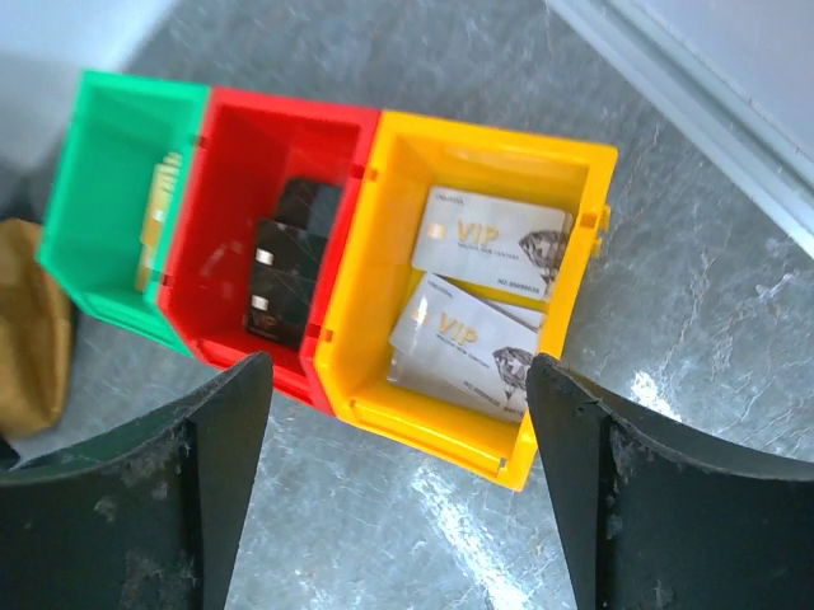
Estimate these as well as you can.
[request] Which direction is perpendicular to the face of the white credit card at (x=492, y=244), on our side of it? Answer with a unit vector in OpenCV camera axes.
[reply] x=-0.33, y=-0.02, z=-0.94
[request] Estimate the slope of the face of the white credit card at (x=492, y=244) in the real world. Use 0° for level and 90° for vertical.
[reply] 3°
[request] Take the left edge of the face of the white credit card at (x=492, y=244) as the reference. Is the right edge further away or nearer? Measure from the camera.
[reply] nearer
